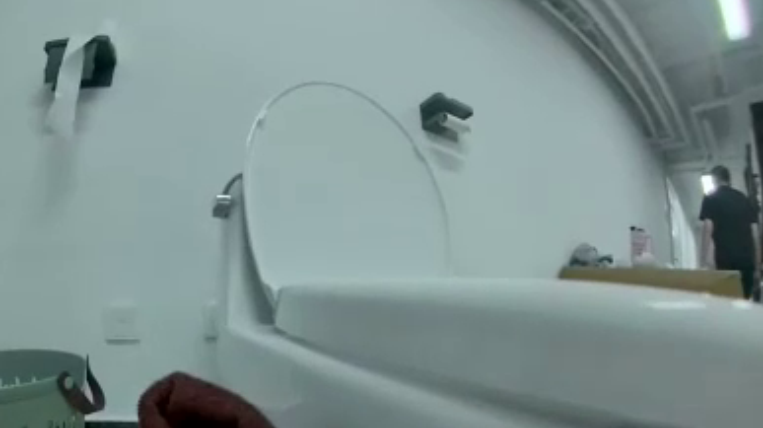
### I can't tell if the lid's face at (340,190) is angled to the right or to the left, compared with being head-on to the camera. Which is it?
to the right

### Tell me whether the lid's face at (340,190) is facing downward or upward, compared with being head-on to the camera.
upward

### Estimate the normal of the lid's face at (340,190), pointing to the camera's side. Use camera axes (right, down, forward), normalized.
[0.55, -0.45, -0.70]

